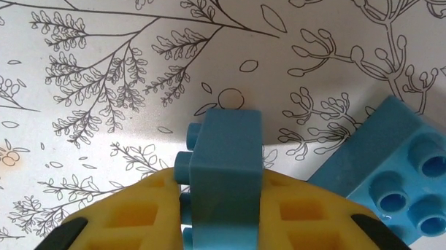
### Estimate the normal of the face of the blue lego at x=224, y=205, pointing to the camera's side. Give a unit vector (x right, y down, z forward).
(-0.09, 0.52, -0.85)

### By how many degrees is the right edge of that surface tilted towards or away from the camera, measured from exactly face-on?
8 degrees towards

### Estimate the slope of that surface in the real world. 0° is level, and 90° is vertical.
3 degrees

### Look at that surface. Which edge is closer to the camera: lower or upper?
upper

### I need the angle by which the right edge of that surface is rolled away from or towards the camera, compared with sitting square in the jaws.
7 degrees towards

